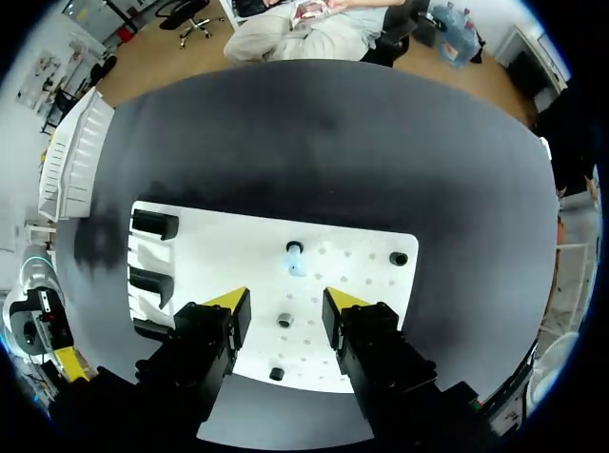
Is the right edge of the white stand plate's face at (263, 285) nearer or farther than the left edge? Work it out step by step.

Normal (right, down, forward): [-0.09, -0.05, -0.99]
Result: nearer

